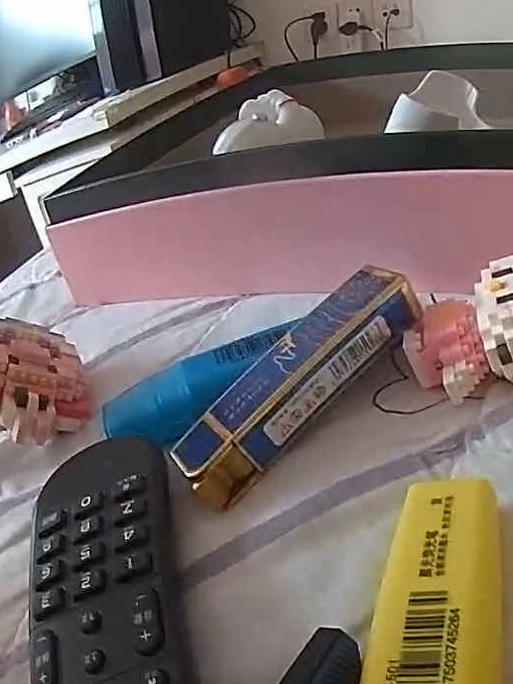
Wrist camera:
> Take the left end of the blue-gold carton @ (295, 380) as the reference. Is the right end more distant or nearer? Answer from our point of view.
More distant
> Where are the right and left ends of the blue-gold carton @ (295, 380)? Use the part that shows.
(407, 279) and (190, 487)
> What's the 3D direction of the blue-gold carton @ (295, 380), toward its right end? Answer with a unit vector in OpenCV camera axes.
(0.74, -0.66, 0.16)
